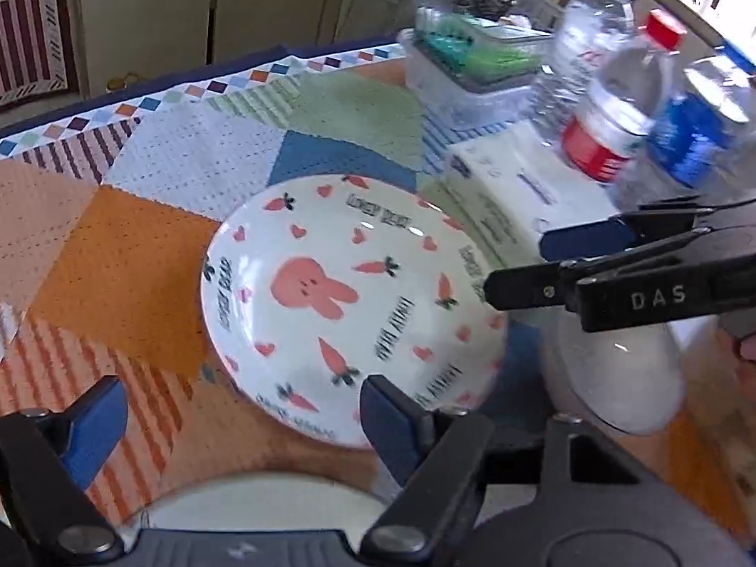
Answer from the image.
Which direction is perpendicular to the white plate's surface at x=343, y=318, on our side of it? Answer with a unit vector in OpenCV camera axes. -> x=0.27, y=-0.55, z=-0.79
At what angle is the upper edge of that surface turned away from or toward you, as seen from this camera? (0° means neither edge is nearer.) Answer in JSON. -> {"direction": "away", "degrees": 31}
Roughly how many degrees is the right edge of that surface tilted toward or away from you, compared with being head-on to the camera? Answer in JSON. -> {"direction": "away", "degrees": 14}
